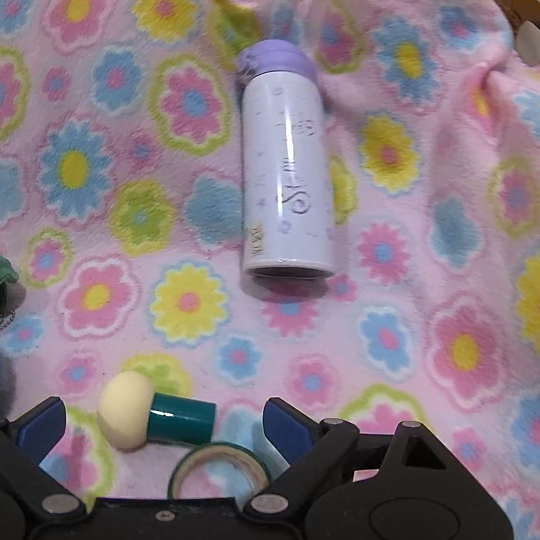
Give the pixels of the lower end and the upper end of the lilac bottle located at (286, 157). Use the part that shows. (292, 278) and (270, 39)
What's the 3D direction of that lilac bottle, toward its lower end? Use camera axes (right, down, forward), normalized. [0.00, 0.99, -0.16]
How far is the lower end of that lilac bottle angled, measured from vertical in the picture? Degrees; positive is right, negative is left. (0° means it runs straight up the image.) 5
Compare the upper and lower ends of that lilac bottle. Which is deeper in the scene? upper
